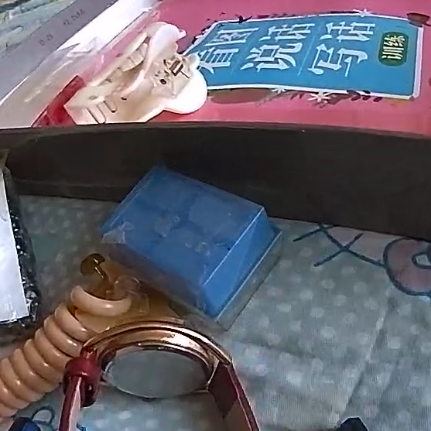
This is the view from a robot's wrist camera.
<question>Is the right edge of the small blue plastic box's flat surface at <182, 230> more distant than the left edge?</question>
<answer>No.</answer>
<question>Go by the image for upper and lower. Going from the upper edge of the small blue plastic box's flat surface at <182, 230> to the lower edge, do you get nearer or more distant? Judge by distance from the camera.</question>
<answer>Nearer.</answer>
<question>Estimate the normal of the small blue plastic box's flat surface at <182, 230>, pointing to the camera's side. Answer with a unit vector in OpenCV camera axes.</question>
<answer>x=-0.26, y=-0.56, z=-0.78</answer>
